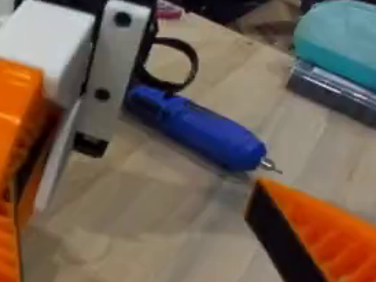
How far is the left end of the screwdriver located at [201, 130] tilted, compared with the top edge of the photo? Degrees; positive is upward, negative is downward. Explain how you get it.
Ends: left [128, 92]; right [280, 172]
Result: 28
